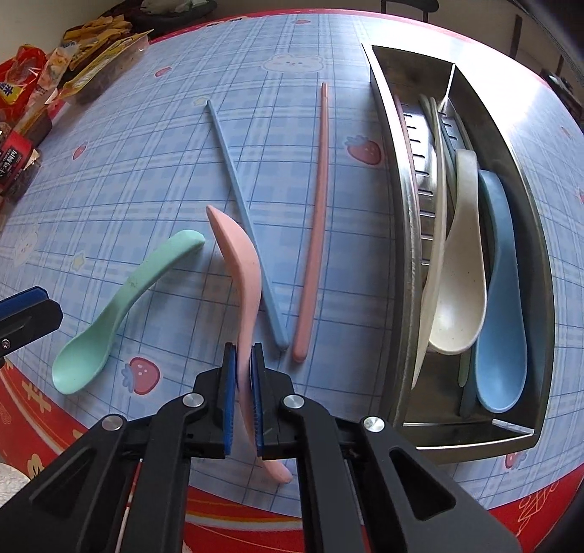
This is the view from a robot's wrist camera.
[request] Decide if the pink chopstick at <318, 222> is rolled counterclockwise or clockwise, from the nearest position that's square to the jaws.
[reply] CW
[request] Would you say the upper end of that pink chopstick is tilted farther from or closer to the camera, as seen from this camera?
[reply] Farther
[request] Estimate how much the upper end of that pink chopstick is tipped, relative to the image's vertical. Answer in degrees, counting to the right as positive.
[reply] 5
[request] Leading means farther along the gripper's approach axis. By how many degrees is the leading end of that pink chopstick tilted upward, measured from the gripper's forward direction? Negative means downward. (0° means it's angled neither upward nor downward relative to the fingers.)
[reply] 62
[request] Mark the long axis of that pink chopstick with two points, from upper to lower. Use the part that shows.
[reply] <324, 82> and <297, 362>
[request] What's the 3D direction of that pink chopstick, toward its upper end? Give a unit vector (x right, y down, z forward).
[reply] (0.15, -0.95, 0.28)
